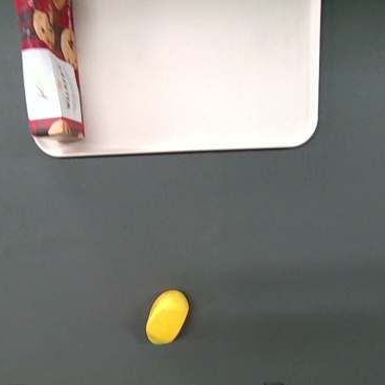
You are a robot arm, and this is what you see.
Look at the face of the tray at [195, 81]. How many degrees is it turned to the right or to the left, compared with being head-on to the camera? Right by 1 deg
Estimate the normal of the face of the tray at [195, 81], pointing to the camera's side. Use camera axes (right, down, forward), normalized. (0.02, 0.06, -1.00)
